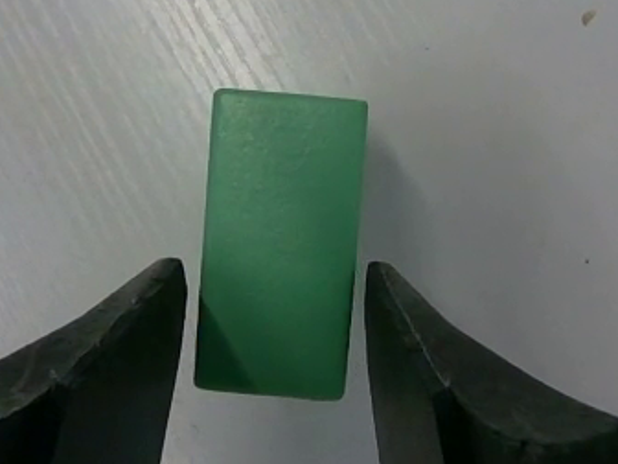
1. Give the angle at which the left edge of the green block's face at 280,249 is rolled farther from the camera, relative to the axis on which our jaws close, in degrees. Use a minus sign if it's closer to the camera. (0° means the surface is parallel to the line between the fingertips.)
1
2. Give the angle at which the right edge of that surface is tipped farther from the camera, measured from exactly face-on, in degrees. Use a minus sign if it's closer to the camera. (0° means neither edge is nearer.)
-2
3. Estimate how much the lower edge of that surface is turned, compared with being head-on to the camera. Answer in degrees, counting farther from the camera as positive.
8
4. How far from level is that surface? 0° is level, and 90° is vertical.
2°
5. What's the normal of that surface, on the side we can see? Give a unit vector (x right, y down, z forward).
(0.00, 0.11, -0.99)
